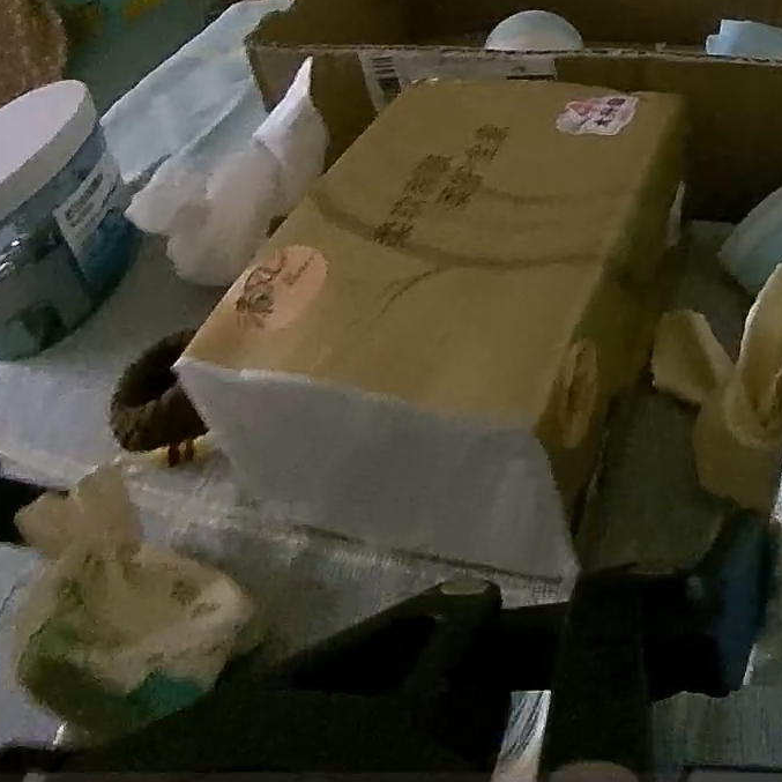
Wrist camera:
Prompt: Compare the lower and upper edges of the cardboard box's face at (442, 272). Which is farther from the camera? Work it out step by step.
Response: Normal (right, down, forward): x=-0.27, y=-0.66, z=-0.70
Result: Upper.

